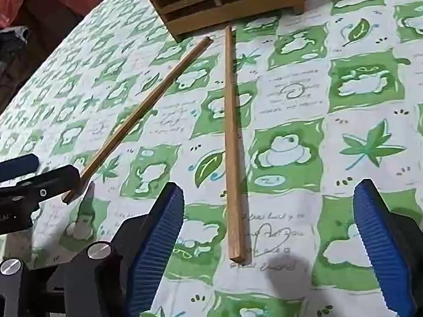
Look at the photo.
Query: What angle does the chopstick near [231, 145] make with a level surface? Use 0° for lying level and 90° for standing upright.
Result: 0°
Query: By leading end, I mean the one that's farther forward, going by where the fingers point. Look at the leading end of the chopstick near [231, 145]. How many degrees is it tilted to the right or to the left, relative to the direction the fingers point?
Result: 7° to the left
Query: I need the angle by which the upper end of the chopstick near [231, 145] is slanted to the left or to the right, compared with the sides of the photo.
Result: 2° to the left
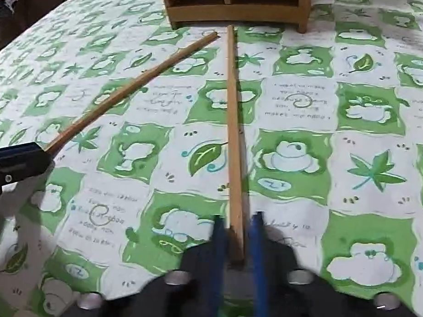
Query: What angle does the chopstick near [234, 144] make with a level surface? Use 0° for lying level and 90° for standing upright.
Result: 0°
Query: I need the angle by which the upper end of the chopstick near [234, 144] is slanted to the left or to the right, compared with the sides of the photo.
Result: 2° to the left
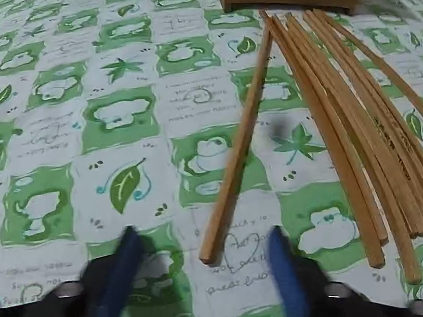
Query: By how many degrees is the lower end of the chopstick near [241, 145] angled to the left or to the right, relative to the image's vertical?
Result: 15° to the left
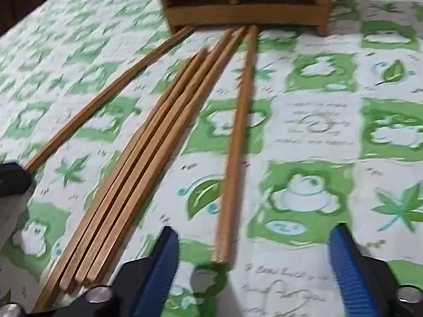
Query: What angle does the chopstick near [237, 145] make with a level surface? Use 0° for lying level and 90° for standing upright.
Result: 0°
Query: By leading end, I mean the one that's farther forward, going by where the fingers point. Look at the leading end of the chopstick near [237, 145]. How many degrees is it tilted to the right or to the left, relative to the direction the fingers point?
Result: 5° to the right
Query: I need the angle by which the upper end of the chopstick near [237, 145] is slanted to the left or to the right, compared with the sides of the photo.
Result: 8° to the right
